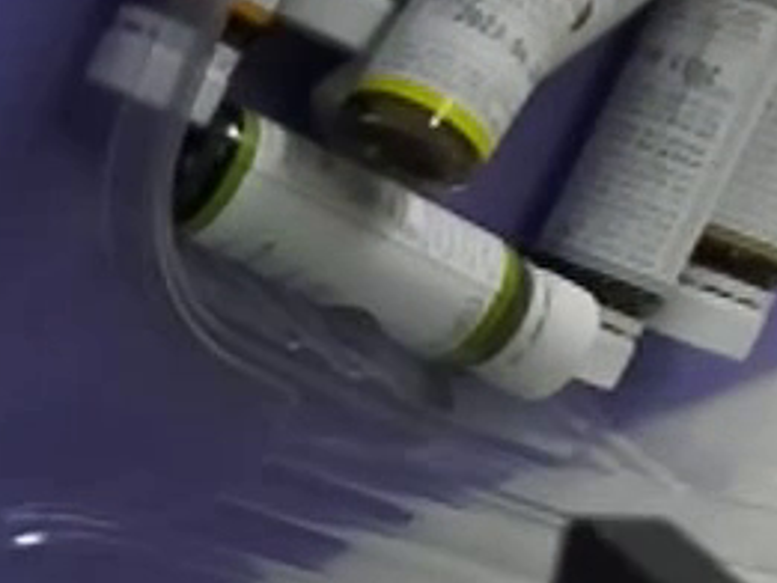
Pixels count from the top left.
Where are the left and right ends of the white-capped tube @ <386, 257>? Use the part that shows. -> <182, 155> and <603, 366>
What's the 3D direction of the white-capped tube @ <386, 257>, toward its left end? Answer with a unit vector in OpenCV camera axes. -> [-0.78, -0.42, -0.46]
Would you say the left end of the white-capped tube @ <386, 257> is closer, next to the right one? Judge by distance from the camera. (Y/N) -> Y
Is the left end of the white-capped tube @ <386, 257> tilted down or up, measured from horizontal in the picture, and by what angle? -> 27° up
